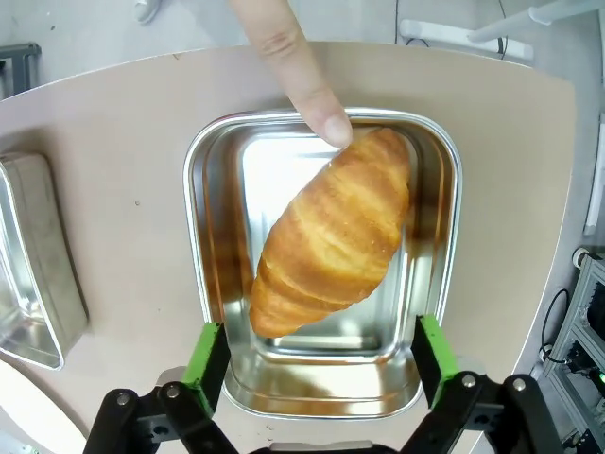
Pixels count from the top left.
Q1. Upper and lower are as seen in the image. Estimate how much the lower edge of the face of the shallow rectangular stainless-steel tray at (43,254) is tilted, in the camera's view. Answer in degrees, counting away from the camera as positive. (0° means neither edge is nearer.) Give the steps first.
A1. Normal (right, down, forward): (1.00, -0.02, 0.03)
Result: 0

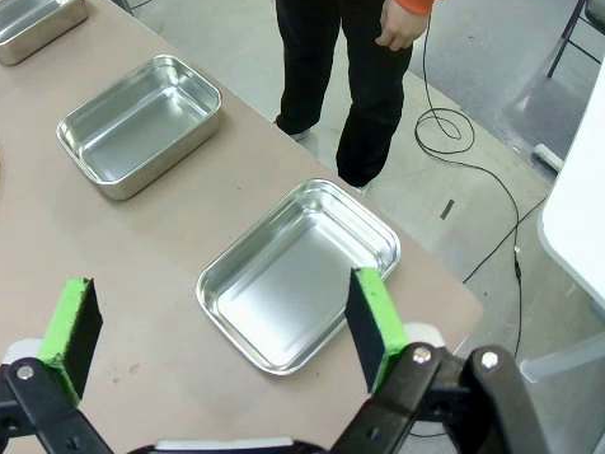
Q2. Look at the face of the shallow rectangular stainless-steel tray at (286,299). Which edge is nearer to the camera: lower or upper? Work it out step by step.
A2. Normal (right, down, forward): (0.10, -0.42, -0.90)
Result: Lower.

